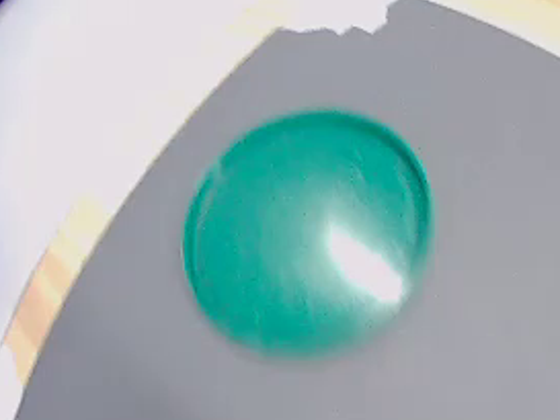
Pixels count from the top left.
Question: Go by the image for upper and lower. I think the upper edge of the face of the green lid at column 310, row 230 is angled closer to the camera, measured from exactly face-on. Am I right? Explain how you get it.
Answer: Normal (right, down, forward): [-0.25, -0.40, -0.88]
Result: No

